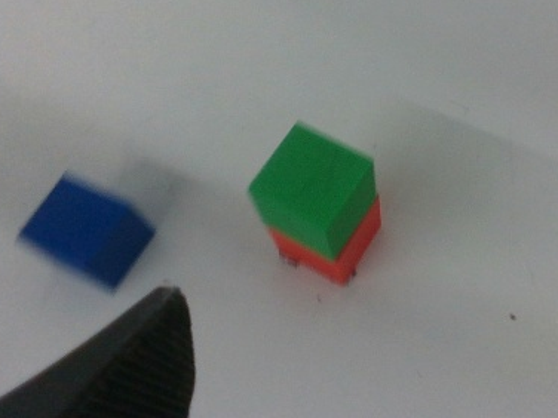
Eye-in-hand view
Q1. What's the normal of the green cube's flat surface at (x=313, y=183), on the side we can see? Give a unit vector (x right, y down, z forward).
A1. [-0.14, -0.37, -0.92]

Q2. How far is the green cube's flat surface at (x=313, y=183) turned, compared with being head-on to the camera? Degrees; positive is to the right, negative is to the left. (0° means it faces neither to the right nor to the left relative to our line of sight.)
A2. -6

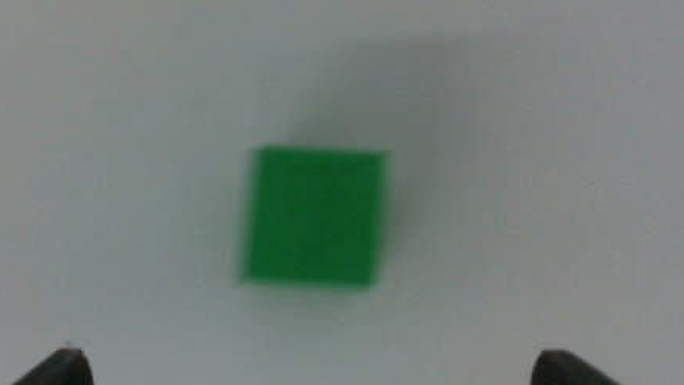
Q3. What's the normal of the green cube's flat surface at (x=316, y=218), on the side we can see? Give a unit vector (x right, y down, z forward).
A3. [0.08, -0.10, -0.99]

